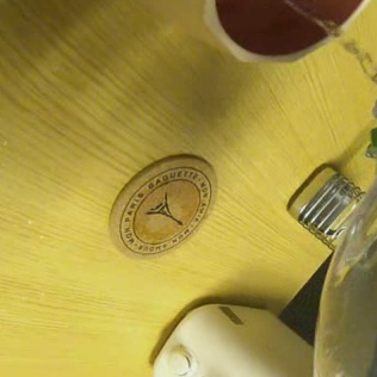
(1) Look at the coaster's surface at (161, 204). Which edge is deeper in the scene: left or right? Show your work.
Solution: Normal (right, down, forward): x=0.59, y=0.41, z=-0.69
Result: right
